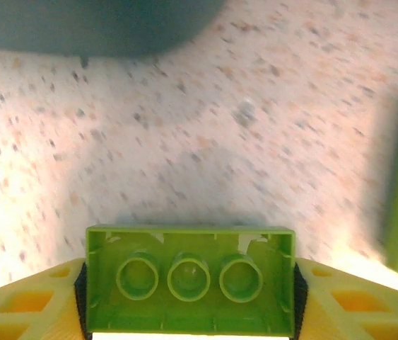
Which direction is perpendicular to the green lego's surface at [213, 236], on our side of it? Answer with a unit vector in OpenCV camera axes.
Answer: x=0.01, y=-0.09, z=-1.00
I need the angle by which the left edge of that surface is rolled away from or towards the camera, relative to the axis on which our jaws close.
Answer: 1° away
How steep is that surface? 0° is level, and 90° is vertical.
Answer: 4°
